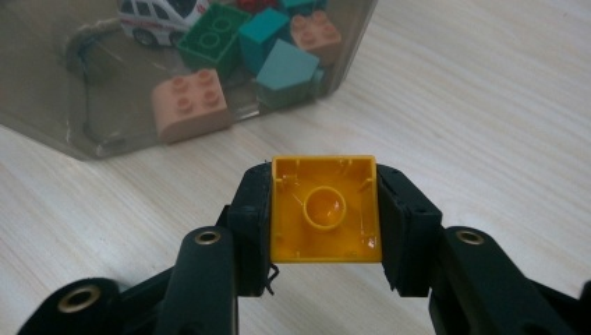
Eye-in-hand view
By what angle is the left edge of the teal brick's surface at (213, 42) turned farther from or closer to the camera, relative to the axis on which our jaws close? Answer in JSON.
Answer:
{"direction": "closer", "degrees": 20}
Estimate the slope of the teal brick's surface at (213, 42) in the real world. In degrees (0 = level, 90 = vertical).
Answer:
84 degrees
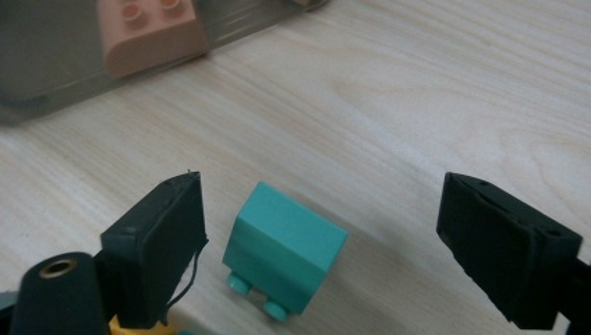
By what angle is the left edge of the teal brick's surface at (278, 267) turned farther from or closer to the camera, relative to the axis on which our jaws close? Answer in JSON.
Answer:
{"direction": "farther", "degrees": 22}
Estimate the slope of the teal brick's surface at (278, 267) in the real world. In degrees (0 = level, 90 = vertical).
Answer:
41 degrees
